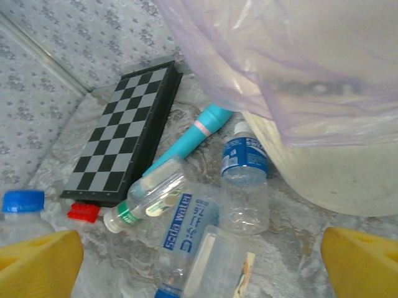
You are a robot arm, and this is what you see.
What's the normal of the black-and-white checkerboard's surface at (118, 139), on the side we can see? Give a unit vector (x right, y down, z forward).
x=-0.44, y=-0.52, z=-0.73

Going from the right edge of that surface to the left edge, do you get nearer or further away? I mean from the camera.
Further away.

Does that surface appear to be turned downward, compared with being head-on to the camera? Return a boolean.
False

